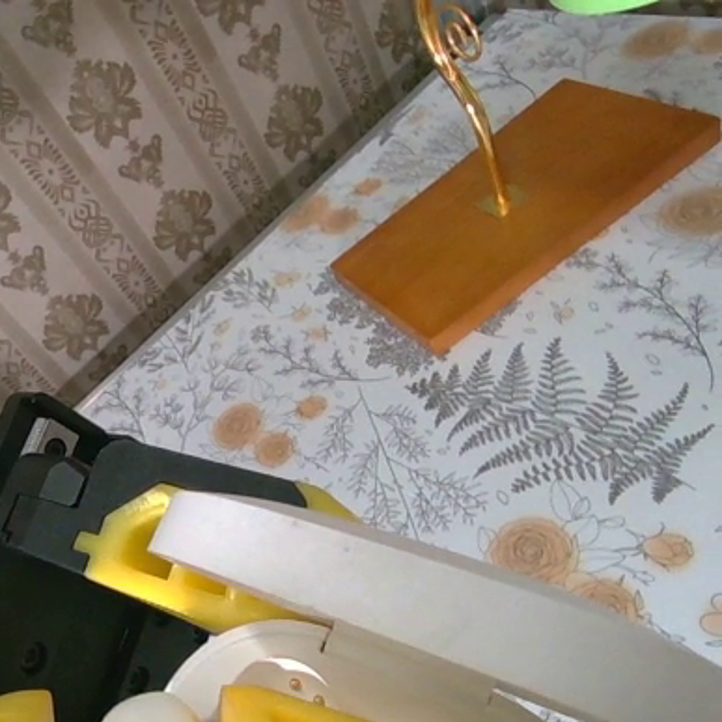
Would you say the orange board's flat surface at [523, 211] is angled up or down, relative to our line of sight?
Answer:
Up.
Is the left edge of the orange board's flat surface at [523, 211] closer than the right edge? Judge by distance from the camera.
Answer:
No.
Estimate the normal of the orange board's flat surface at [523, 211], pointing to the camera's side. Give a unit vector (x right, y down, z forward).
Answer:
[-0.30, -0.60, -0.74]
